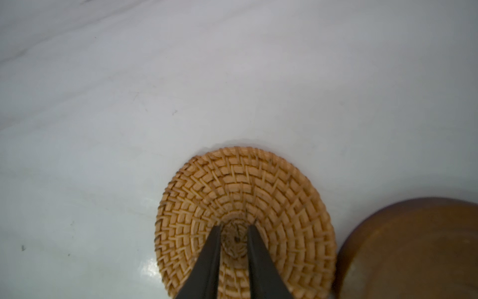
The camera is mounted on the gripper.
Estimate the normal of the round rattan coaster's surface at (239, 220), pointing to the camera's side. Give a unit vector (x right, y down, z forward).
x=-0.14, y=-0.05, z=-0.99
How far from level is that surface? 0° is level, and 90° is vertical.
3°
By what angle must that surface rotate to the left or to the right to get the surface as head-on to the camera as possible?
Turn it 8° right
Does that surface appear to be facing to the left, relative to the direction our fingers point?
Yes
